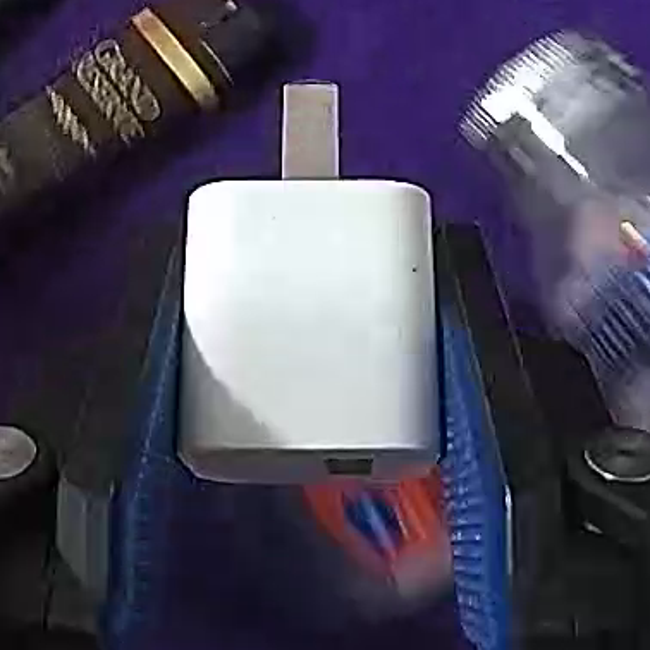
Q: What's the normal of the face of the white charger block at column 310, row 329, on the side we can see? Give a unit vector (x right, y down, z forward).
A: [0.10, -0.27, -0.96]
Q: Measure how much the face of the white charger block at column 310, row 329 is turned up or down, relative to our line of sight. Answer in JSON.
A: {"direction": "up", "degrees": 15}
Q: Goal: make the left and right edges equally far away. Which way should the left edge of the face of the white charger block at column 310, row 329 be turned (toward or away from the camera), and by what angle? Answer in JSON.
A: {"turn": "away", "degrees": 5}
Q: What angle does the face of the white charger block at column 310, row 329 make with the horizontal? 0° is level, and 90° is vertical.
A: 14 degrees.
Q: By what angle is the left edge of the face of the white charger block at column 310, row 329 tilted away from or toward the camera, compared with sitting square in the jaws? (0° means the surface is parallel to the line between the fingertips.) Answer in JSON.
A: {"direction": "toward", "degrees": 5}
